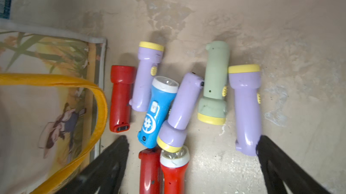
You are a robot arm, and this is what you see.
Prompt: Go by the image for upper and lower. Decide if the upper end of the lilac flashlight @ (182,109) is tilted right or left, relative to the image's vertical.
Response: Right.

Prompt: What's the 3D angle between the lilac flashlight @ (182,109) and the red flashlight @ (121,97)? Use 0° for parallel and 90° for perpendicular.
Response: 17°.

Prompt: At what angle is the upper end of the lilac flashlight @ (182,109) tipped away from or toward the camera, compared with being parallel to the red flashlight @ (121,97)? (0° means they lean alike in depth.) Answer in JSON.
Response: {"direction": "away", "degrees": 4}

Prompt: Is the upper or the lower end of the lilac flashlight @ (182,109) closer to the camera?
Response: The upper end.

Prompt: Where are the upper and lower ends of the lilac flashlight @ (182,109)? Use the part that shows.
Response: (195,73) and (167,151)

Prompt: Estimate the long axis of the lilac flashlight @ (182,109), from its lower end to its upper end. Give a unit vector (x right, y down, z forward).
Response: (0.36, -0.92, -0.17)

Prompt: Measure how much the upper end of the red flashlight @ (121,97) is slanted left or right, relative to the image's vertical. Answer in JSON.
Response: {"direction": "right", "degrees": 4}

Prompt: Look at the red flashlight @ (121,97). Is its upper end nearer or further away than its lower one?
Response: Nearer.

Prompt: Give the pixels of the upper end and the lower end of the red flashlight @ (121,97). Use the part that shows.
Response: (123,65) and (118,132)

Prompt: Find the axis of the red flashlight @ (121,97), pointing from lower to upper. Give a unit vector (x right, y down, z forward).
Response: (0.07, -0.97, -0.22)

